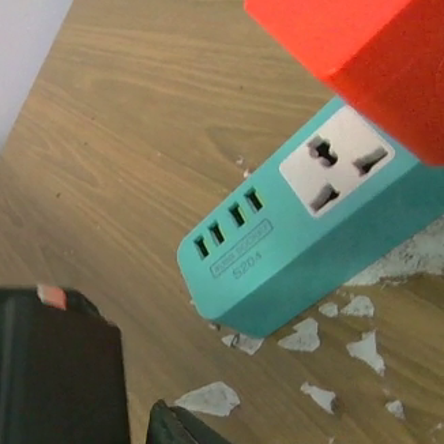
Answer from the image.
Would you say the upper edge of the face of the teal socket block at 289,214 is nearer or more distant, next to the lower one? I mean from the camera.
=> more distant
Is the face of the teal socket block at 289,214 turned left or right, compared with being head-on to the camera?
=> left
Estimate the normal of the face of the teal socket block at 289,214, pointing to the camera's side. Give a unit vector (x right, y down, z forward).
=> x=-0.65, y=-0.35, z=-0.68
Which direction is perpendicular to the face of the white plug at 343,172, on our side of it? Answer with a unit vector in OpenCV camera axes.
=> x=-0.65, y=-0.34, z=-0.68
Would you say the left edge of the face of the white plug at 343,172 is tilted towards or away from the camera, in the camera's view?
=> away from the camera
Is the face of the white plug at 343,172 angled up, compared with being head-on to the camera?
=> yep
